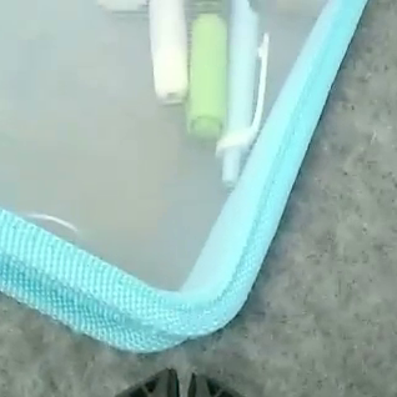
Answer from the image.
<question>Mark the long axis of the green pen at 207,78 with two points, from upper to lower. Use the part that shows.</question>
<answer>209,12 and 206,138</answer>
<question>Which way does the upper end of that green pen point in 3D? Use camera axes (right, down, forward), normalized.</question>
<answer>(0.03, -0.90, 0.44)</answer>
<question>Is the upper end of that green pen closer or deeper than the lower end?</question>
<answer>Deeper</answer>
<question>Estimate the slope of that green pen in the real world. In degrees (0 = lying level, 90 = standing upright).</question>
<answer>1 degree</answer>
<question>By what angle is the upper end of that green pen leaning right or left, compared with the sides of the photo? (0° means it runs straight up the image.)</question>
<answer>1 degree right</answer>
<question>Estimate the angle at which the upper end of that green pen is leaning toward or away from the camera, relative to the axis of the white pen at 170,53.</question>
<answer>1 degree toward</answer>
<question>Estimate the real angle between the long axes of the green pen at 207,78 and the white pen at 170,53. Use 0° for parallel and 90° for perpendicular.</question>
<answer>3 degrees</answer>
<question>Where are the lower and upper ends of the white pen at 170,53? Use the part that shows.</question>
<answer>170,104 and 169,0</answer>
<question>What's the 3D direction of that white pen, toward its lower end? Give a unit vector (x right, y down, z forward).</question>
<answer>(0.02, 0.89, -0.45)</answer>
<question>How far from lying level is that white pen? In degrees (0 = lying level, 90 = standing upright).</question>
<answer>0 degrees</answer>
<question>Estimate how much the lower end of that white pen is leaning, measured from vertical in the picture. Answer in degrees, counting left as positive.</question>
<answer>-1</answer>
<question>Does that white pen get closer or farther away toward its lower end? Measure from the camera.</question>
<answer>Closer</answer>
